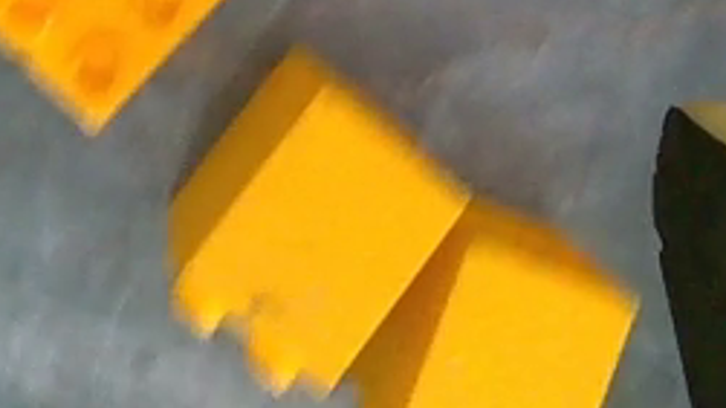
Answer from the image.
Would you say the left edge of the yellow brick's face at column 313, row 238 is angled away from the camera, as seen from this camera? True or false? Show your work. Normal (right, down, forward): (0.22, 0.33, -0.92)
Result: False.
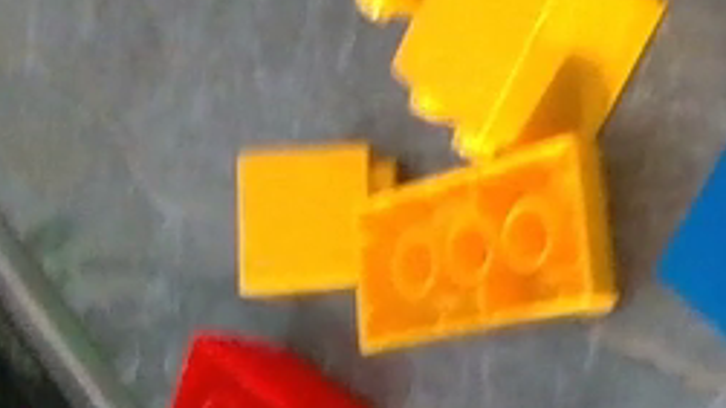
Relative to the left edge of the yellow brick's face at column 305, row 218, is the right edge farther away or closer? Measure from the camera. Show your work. Normal (right, down, forward): (-0.17, -0.15, -0.97)
Result: Closer.
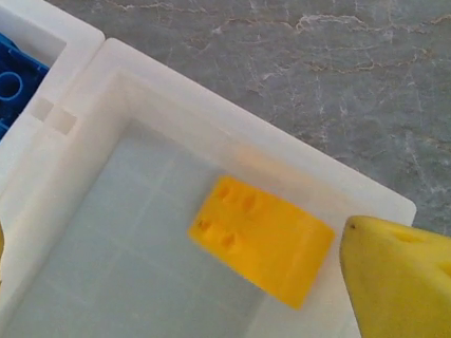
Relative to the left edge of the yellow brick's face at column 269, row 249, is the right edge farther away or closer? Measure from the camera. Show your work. Normal (right, down, forward): (-0.38, -0.21, -0.90)
Result: Closer.
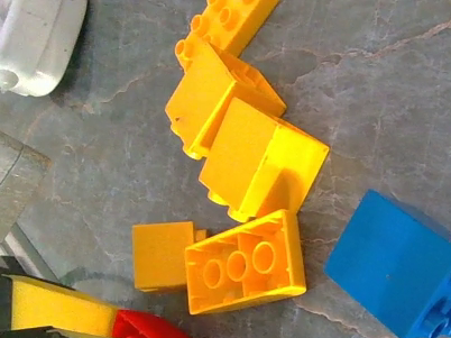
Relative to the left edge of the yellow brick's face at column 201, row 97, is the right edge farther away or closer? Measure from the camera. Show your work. Normal (right, down, forward): (-0.76, -0.20, -0.62)
Result: Closer.
